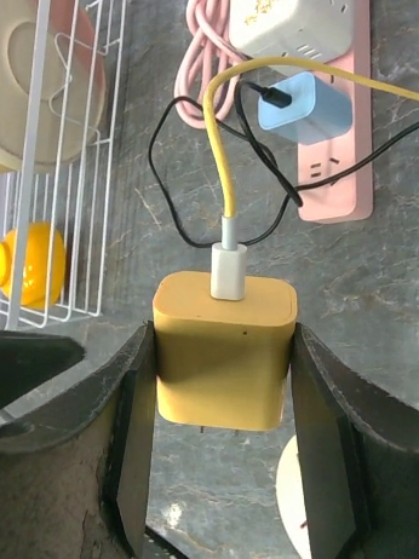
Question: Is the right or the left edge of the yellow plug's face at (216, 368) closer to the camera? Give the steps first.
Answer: Normal (right, down, forward): x=-0.13, y=0.48, z=-0.86
Result: right

